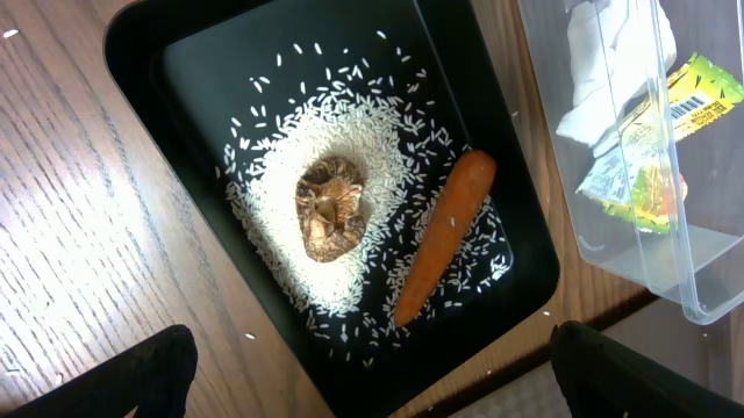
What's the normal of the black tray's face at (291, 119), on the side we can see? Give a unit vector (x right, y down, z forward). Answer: x=0.31, y=0.17, z=-0.93
